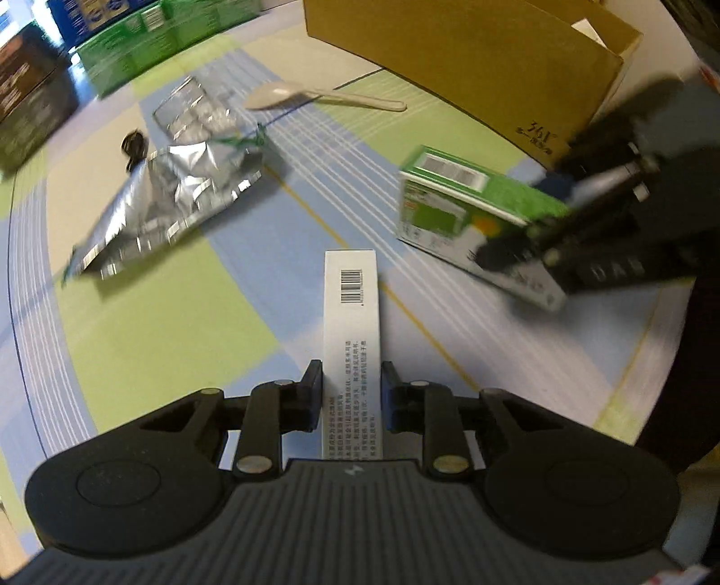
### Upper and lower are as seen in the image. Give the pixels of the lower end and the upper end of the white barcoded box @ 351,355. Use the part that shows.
350,459 and 352,250

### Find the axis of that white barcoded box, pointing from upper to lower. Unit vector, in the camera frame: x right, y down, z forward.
[0.00, 0.93, -0.38]

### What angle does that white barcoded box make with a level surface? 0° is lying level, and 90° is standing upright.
1 deg

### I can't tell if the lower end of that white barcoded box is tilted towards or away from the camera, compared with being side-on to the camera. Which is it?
towards

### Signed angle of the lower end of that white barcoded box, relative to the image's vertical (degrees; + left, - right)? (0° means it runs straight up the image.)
1

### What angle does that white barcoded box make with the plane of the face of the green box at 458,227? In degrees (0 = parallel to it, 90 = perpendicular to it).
58 deg

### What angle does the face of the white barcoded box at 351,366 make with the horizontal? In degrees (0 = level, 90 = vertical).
1 deg

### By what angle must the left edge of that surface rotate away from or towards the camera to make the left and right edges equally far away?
turn it towards the camera by 1 deg

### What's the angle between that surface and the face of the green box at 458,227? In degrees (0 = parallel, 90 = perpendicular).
84 deg

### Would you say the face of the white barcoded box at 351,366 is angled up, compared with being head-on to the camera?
yes

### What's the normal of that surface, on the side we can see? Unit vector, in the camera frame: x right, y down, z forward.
[0.00, -0.37, -0.93]

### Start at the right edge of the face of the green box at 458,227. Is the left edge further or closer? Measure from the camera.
further

